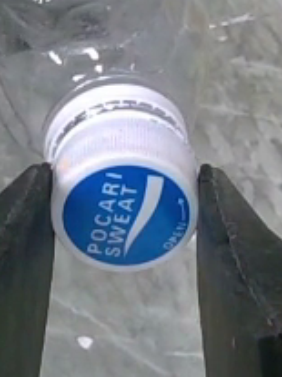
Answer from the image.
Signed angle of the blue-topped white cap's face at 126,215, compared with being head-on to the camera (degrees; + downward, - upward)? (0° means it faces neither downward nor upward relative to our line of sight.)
33
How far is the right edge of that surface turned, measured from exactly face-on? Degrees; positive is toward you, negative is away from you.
-5
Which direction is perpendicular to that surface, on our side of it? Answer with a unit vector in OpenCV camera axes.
(0.09, 0.51, -0.85)
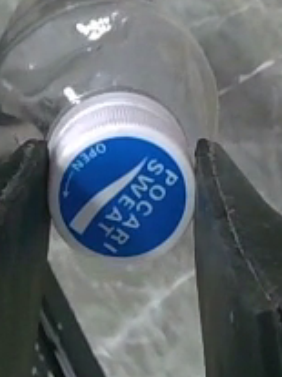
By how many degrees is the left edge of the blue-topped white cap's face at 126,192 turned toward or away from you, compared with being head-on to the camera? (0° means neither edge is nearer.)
0°.
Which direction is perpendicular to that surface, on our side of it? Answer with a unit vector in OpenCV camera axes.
(0.01, 0.37, -0.93)
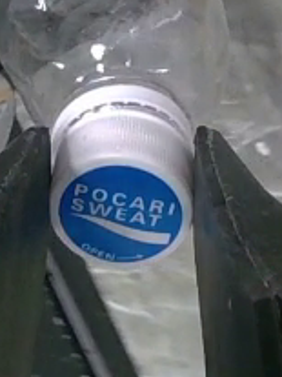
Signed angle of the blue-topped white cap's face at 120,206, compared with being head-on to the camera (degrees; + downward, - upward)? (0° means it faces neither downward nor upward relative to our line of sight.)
37
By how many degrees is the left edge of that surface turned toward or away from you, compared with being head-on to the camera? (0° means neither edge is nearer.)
Away by 5°.
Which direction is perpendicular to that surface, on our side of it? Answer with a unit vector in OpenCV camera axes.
(-0.05, 0.58, -0.81)
